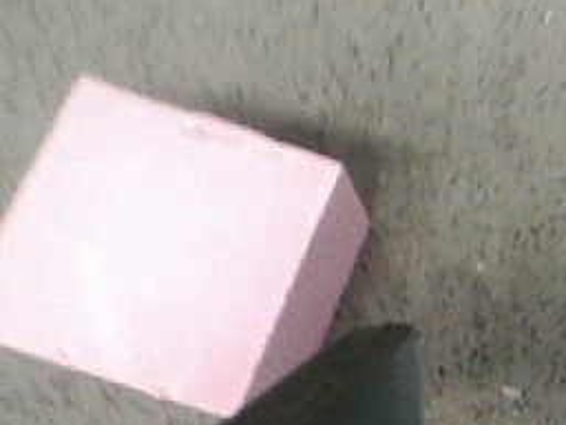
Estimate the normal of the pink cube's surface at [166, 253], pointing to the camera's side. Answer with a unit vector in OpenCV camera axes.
[-0.18, -0.21, -0.96]
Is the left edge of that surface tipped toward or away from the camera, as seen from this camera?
Away from the camera
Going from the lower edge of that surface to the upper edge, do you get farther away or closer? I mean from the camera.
Farther away
